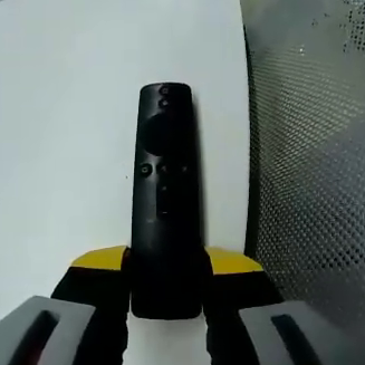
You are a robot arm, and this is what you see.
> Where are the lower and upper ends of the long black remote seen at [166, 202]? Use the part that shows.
[168, 319] and [164, 83]
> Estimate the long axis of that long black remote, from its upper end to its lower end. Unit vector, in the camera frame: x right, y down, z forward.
[0.04, 0.96, -0.29]
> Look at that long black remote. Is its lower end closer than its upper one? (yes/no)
Yes
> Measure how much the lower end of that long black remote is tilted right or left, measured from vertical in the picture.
1° right
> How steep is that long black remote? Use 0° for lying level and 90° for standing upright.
1°
